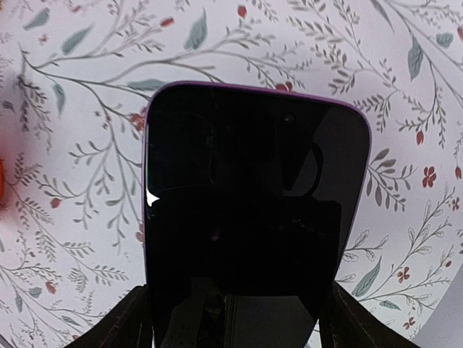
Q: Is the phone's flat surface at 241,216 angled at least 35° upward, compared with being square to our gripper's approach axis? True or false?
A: false
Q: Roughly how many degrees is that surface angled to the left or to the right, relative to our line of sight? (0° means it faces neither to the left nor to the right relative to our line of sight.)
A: right by 3°
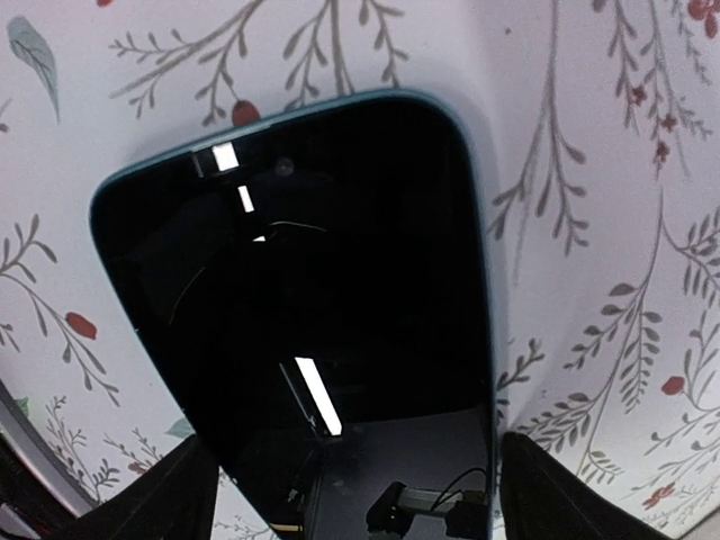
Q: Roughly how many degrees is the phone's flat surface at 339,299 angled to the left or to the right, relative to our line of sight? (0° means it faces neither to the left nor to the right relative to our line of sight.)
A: left by 5°
